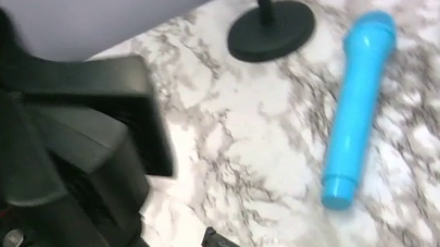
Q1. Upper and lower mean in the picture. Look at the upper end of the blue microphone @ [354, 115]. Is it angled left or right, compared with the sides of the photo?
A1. Right

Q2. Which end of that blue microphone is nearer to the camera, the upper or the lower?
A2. Lower

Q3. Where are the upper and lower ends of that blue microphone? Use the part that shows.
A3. [376, 11] and [333, 209]

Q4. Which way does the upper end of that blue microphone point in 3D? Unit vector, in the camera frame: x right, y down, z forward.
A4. [0.27, -0.77, 0.58]

